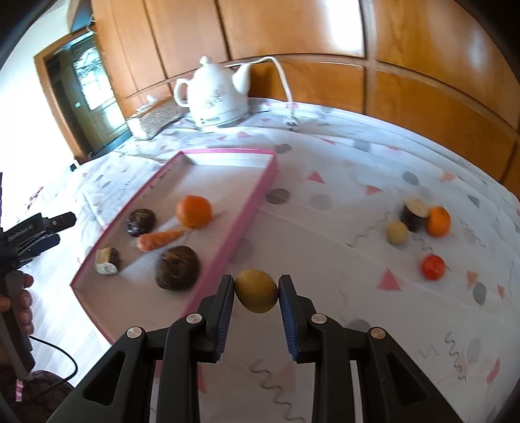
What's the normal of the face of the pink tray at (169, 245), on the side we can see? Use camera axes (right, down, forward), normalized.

x=-0.15, y=-0.69, z=-0.71

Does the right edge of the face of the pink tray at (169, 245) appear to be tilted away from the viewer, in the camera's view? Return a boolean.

False

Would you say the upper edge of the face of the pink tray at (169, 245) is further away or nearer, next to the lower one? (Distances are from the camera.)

Further away

